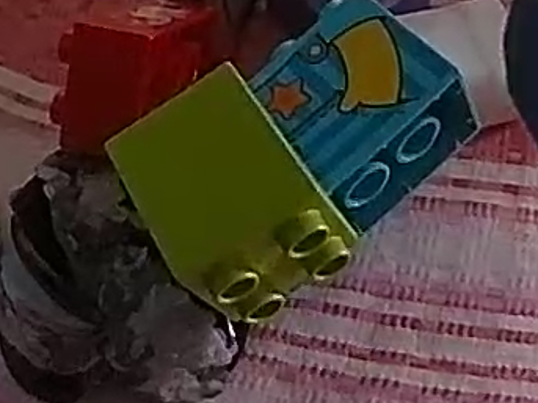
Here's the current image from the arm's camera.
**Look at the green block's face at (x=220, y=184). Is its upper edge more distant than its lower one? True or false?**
true

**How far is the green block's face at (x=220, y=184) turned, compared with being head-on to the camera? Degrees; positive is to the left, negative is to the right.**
21

